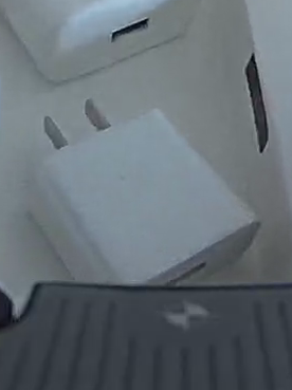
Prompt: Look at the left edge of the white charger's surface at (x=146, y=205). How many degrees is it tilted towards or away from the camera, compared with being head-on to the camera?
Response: towards the camera by 6°

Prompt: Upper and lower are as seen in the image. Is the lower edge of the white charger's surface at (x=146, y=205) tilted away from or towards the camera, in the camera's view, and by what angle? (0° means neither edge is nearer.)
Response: towards the camera by 29°

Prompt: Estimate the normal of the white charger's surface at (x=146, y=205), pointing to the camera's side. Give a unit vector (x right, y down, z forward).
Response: [0.10, -0.50, -0.86]

